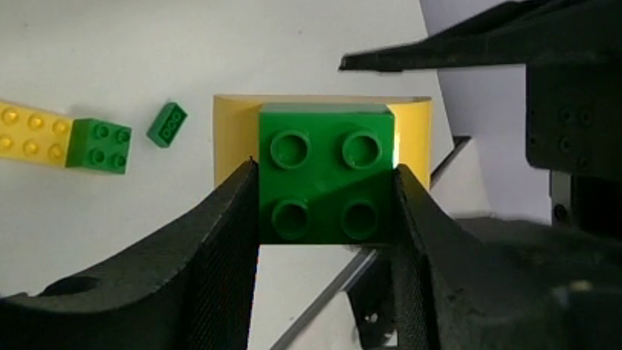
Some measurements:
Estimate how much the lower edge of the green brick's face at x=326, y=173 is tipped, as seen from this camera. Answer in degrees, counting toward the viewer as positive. -7
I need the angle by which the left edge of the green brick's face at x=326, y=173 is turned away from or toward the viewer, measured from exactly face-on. away from the viewer by 1 degree
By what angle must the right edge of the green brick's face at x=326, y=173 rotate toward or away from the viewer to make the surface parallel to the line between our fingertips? turn it toward the viewer by 1 degree
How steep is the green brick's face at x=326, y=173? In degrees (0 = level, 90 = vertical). 55 degrees
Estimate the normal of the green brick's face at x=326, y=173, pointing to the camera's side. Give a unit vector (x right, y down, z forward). (-0.05, 0.13, -0.99)
